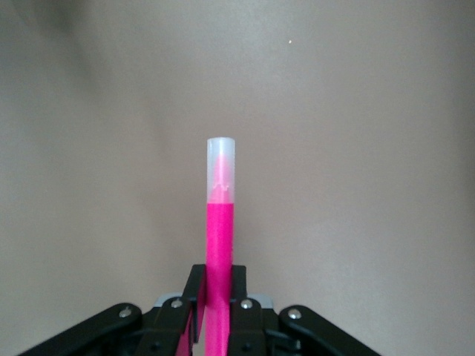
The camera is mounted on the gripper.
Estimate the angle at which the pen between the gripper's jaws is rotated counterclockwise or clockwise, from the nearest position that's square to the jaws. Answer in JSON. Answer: {"direction": "CW", "degrees": 2}
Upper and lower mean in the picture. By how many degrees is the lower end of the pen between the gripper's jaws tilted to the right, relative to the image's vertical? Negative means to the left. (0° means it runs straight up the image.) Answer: -1
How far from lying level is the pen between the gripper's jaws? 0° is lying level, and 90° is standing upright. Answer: 16°
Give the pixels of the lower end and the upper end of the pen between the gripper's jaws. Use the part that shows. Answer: [217, 355] and [222, 137]
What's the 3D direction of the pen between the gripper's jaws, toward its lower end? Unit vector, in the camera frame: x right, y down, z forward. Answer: x=-0.02, y=0.99, z=-0.10
